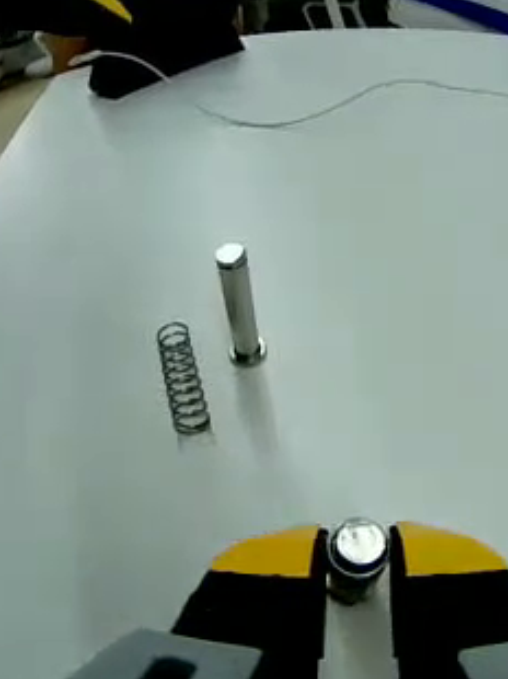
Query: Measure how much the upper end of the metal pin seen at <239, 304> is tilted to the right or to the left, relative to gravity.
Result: Left by 1 degree.
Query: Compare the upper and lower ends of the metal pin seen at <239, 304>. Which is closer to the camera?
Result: Upper.
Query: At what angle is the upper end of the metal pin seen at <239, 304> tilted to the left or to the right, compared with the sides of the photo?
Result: Left by 11 degrees.
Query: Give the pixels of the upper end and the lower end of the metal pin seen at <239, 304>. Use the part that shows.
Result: <228, 243> and <251, 364>
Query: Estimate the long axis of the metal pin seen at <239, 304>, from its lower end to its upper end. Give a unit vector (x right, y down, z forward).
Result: x=-0.12, y=-0.64, z=-0.76
